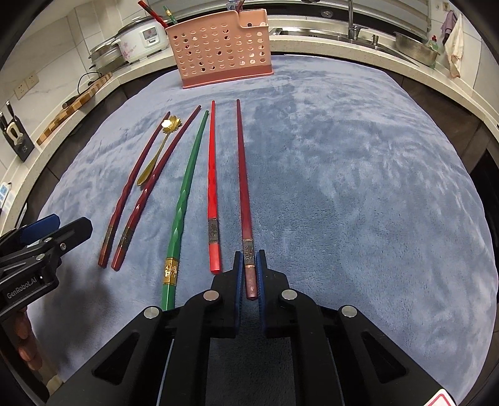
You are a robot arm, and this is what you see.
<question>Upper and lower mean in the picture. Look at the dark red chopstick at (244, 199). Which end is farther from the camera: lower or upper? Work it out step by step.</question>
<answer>Ends: upper (238, 99); lower (252, 299)
Axis, lower to upper (right, down, forward): x=-0.07, y=-0.82, z=0.56
Result: Upper.</answer>
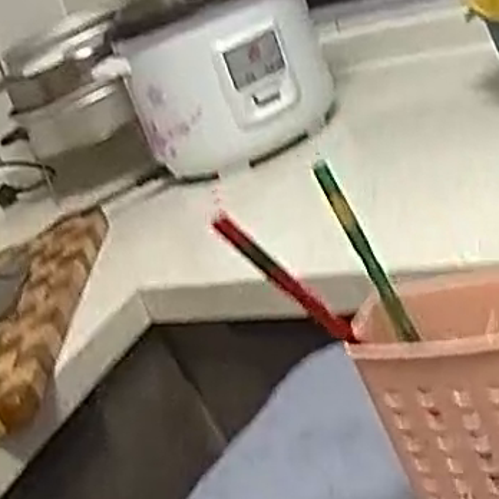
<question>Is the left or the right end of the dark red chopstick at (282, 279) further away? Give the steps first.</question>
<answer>Ends: right (352, 341); left (214, 215)
Axis, left to right (right, down, forward): x=0.71, y=0.63, z=0.32
Result: Right.</answer>
